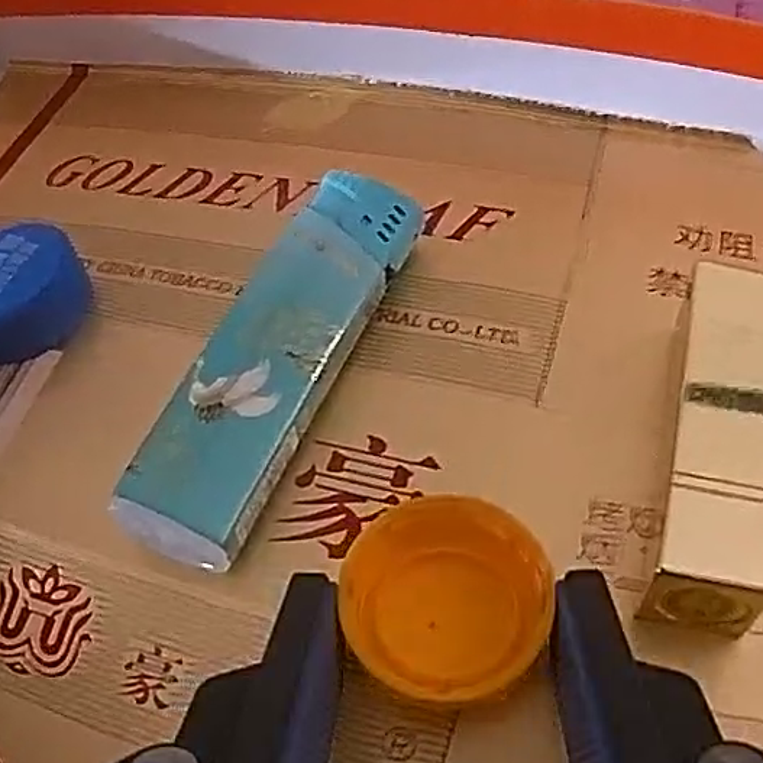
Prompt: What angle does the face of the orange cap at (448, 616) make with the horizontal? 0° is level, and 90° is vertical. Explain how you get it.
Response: Normal (right, down, forward): (-0.05, -0.36, -0.93)
Up: (-0.10, -0.59, -0.80)
Result: 15 degrees

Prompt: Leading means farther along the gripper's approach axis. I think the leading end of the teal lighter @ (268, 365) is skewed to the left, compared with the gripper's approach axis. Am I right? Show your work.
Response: Ends: upper (389, 183); lower (152, 550)
Axis, lower to upper (right, down, forward): (0.42, -0.75, 0.52)
Fingers: (0.08, -0.27, 0.96)
Result: No

